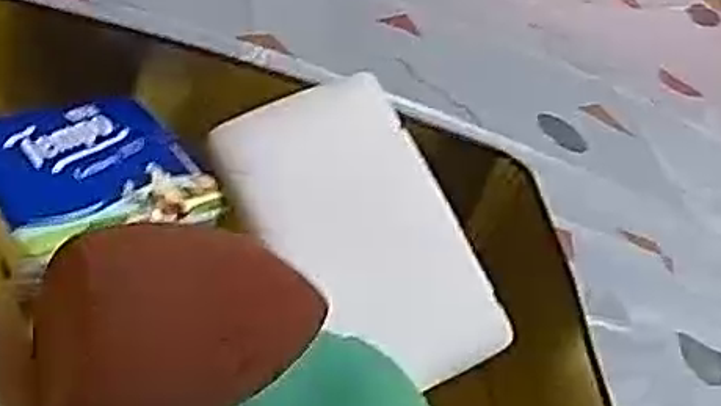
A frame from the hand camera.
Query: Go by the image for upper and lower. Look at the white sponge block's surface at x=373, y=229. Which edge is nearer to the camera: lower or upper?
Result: Lower
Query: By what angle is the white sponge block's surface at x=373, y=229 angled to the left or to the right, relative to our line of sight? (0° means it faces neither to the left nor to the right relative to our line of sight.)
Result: 14 degrees right
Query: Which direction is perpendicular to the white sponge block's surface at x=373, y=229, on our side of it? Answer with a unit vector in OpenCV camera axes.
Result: (0.22, -0.37, -0.90)
